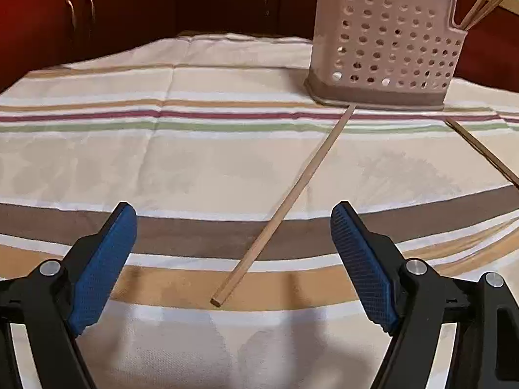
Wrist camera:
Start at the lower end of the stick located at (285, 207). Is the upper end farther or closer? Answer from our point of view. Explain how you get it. Ends: upper (351, 103); lower (212, 304)
Axis, lower to upper (right, down, forward): [0.50, -0.61, 0.62]
Result: farther
